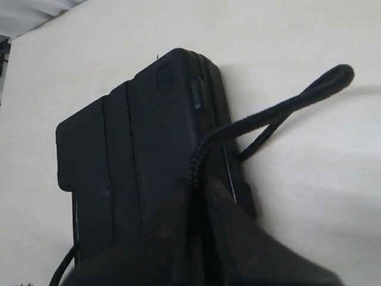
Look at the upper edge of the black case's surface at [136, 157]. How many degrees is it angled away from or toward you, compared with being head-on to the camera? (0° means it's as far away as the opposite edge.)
6 deg away.

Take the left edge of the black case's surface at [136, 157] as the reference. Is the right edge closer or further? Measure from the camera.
Closer.

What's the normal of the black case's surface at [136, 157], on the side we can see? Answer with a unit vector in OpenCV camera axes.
x=-0.61, y=-0.11, z=-0.78

